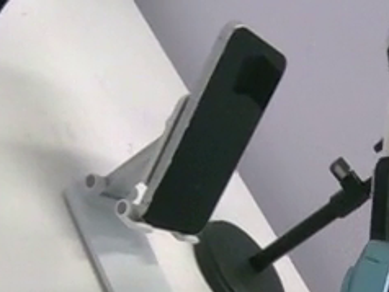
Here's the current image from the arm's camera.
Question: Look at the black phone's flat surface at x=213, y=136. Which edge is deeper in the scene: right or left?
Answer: the right edge

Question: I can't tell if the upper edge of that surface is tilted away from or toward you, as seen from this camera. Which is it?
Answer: toward me

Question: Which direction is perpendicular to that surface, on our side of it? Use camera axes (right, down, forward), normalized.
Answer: (0.65, 0.43, -0.63)

